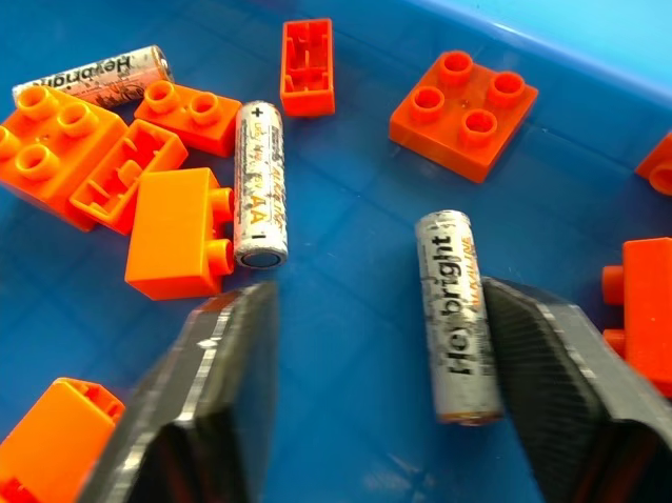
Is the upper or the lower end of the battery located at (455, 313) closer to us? the lower end
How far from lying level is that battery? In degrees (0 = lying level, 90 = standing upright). 2 deg
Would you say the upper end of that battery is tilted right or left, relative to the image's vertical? left
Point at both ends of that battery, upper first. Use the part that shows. (440, 211) and (471, 424)
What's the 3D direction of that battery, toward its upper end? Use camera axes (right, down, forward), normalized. [-0.03, -0.92, 0.38]
